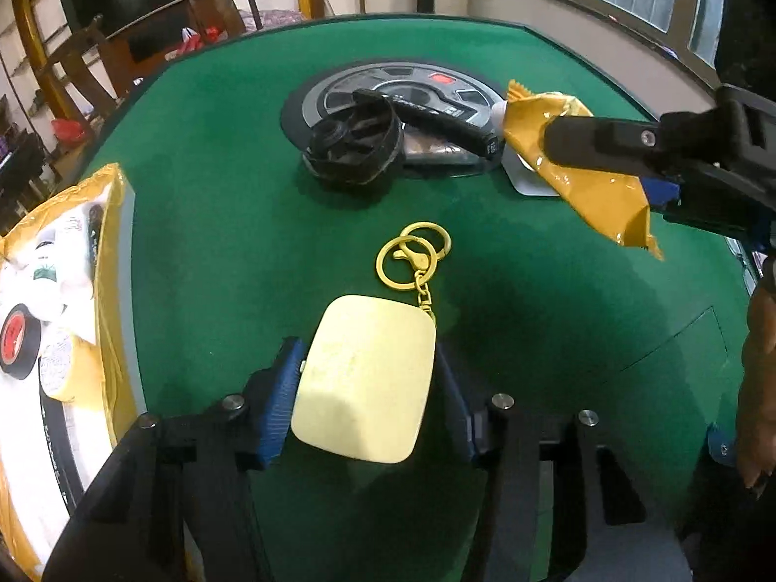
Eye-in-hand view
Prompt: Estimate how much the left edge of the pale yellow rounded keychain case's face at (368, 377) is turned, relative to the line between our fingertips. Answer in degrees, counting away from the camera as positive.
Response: 1

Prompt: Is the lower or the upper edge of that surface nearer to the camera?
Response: lower

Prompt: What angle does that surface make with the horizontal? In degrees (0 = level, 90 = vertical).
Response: 6 degrees

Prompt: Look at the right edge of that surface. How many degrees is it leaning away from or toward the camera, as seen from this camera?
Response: 0 degrees

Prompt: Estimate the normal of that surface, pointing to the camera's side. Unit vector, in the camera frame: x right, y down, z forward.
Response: (0.05, -0.53, -0.85)

